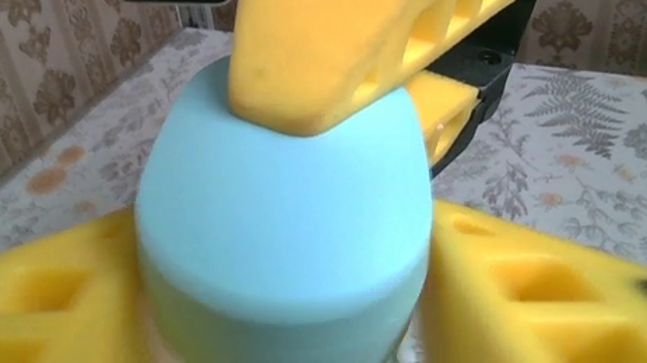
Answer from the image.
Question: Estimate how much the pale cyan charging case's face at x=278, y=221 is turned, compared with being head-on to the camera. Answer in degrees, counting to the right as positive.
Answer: 5

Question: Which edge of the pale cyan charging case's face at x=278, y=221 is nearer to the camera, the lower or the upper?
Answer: Lower

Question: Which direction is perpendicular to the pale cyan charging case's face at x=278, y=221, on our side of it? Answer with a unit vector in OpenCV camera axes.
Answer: (0.13, -0.63, -0.76)

